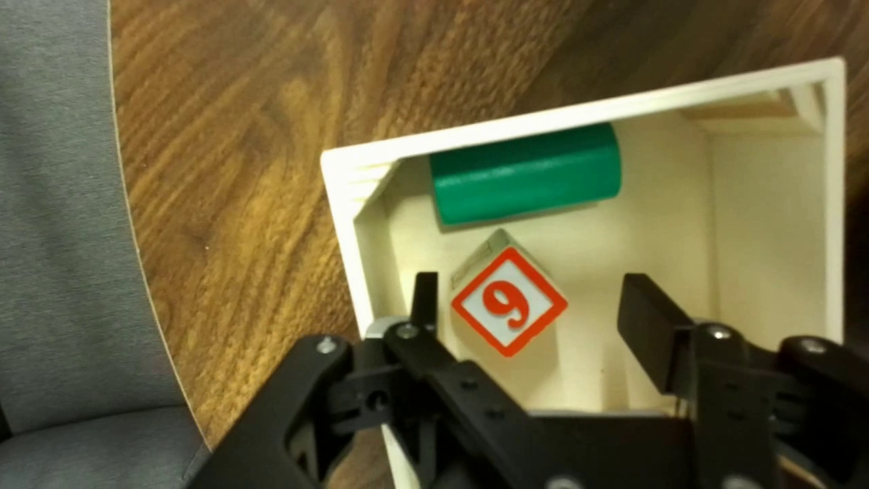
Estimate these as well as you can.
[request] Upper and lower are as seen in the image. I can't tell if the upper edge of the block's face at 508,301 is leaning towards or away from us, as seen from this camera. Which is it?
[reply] Towards us.
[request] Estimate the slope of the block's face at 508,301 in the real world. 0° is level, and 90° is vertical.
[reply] 3°.
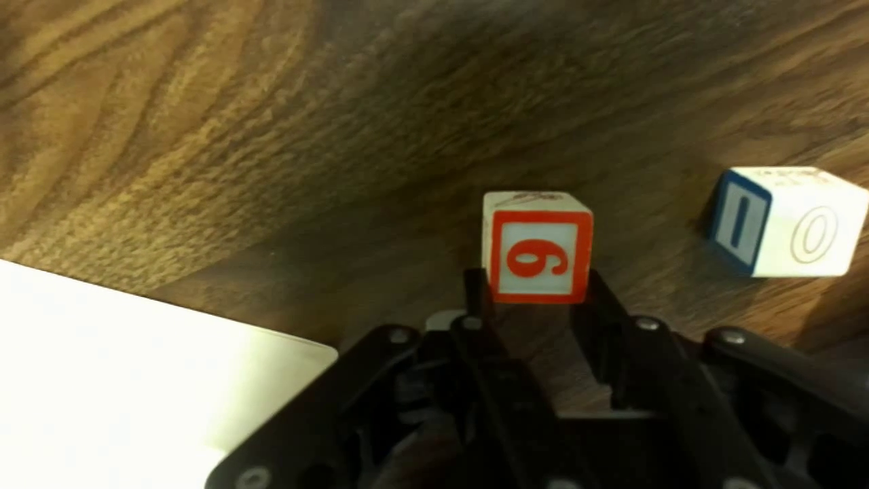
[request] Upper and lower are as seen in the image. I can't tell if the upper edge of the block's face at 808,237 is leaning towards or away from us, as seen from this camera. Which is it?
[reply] Towards us.
